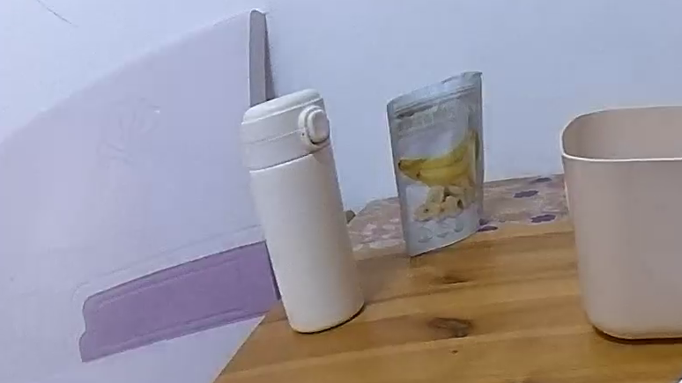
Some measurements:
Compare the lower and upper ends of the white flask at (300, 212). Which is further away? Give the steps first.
Ends: lower (326, 331); upper (283, 93)
Axis, upper to lower (right, down, forward): (0.19, 0.95, 0.23)
Result: lower

